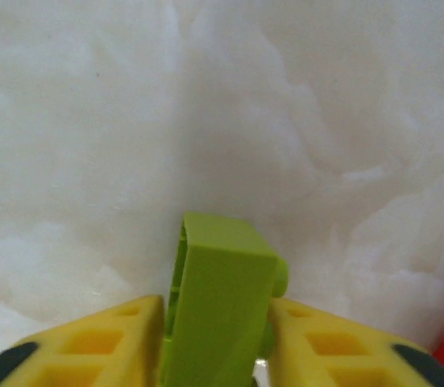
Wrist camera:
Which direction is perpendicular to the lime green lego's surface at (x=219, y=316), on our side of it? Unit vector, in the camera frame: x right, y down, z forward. x=0.14, y=0.12, z=-0.98
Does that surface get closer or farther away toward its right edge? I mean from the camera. farther away
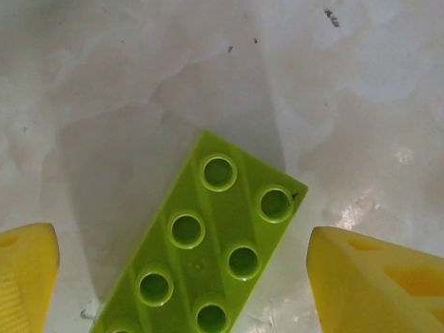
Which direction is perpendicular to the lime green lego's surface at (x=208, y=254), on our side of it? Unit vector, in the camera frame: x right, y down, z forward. x=0.14, y=0.11, z=-0.98
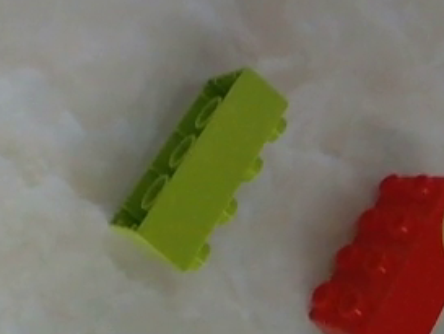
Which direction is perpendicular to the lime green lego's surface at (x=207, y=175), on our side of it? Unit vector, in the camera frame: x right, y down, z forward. x=0.40, y=-0.02, z=-0.92
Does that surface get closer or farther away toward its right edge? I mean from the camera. farther away
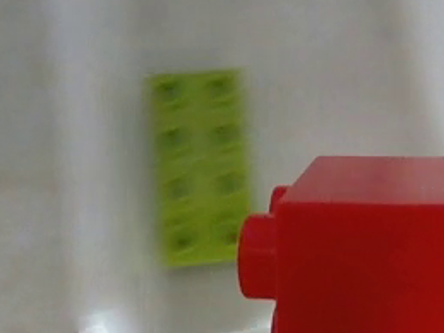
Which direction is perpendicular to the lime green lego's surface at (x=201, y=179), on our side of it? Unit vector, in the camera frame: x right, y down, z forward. x=-0.01, y=-0.20, z=-0.98
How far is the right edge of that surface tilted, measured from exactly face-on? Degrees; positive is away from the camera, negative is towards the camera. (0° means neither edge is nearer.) -2
